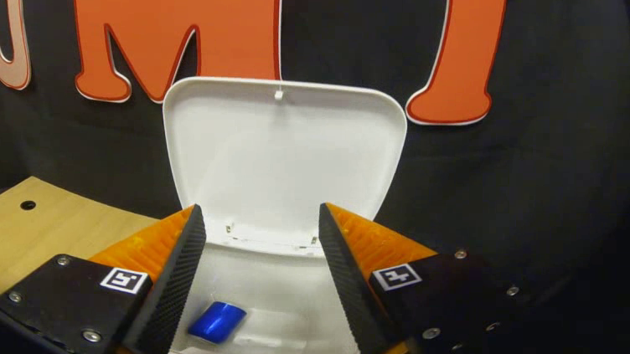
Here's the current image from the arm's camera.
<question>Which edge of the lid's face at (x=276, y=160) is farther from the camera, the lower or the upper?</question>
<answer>lower</answer>
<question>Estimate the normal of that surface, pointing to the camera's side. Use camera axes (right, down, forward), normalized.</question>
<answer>x=-0.05, y=0.60, z=-0.80</answer>
